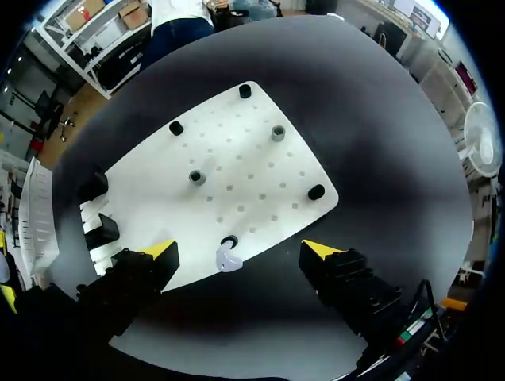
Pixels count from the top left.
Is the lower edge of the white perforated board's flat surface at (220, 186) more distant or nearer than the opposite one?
nearer
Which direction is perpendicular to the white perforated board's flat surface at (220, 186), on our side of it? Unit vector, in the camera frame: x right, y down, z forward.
x=-0.05, y=-0.18, z=-0.98
